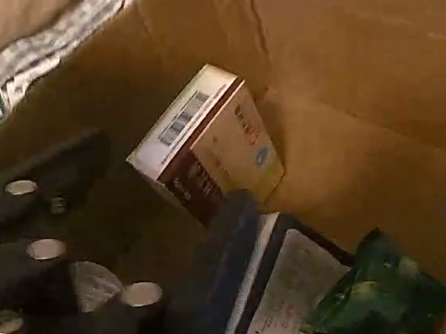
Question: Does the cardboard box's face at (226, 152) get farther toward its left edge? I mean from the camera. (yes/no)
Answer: no

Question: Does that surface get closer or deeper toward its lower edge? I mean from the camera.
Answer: deeper

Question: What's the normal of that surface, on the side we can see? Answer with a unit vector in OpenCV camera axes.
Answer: x=0.75, y=0.38, z=-0.54

